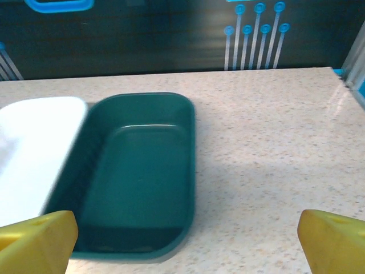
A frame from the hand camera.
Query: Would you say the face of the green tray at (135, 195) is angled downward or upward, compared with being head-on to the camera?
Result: upward
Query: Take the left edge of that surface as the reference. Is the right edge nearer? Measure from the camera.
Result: yes
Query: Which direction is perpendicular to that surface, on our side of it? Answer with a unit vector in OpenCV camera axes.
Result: [-0.08, -0.67, -0.74]
